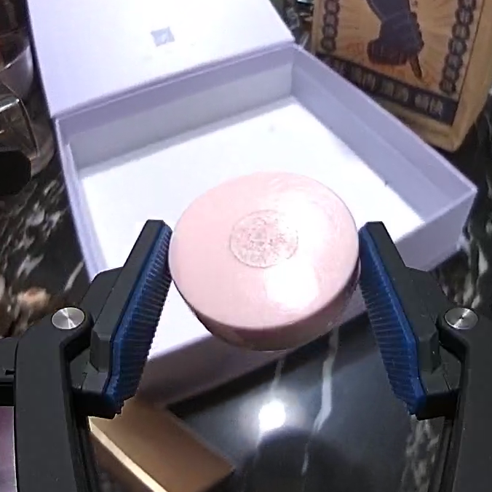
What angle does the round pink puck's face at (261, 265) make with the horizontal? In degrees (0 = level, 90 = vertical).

6°

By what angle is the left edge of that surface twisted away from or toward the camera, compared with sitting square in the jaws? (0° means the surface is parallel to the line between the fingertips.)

away by 7°

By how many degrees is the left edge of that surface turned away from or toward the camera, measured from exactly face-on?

away by 8°

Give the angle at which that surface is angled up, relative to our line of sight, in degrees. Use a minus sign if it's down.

29

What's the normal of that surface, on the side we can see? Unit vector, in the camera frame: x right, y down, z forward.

x=-0.14, y=-0.52, z=-0.84

